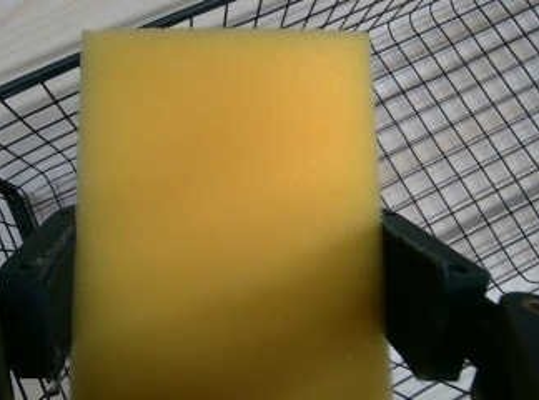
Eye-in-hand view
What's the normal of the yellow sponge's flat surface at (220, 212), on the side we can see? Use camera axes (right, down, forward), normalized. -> (0.25, -0.06, -0.97)
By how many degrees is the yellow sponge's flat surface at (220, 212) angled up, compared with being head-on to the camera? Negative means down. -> 2
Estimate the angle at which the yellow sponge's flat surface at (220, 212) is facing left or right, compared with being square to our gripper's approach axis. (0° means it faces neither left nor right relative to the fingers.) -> 2 deg right
